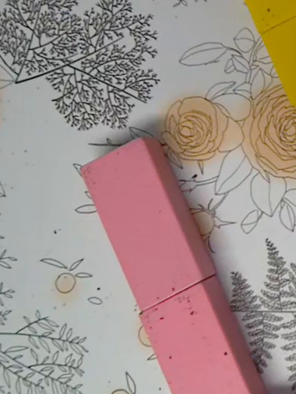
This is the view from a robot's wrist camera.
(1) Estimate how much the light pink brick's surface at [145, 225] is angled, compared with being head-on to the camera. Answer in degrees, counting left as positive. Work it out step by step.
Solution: Normal (right, down, forward): [-0.48, 0.03, -0.88]
Result: 29
